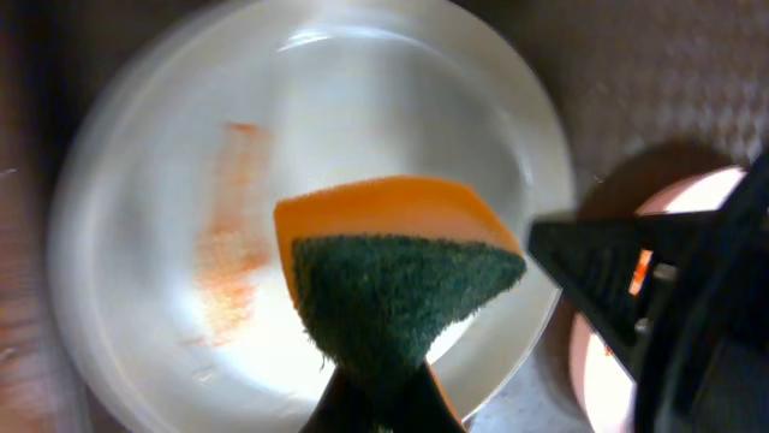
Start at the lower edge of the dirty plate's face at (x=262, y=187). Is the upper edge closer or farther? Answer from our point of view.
Closer
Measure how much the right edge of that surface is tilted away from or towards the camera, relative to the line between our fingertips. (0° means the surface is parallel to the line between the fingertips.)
21° away
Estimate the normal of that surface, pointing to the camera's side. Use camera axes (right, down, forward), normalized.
x=0.35, y=0.22, z=-0.91
